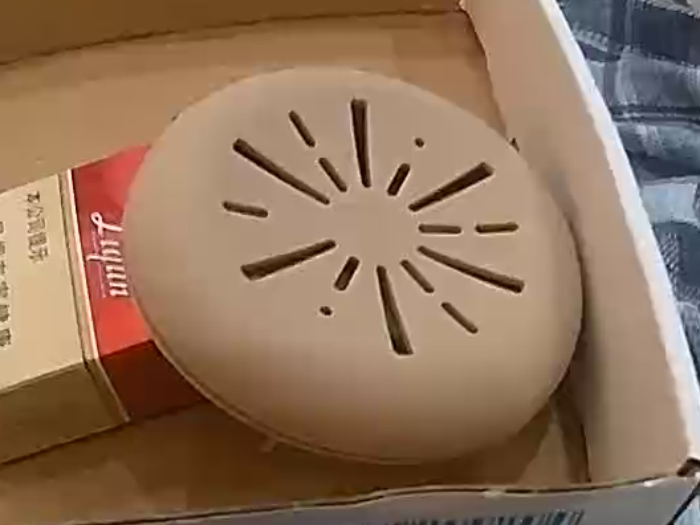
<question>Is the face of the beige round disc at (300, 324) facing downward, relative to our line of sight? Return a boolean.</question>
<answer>false</answer>
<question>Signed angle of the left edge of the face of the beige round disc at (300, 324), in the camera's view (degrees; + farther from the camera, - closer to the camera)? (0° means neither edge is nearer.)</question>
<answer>-11</answer>
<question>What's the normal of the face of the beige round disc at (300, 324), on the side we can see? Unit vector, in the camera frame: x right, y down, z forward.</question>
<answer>(0.22, -0.56, -0.80)</answer>
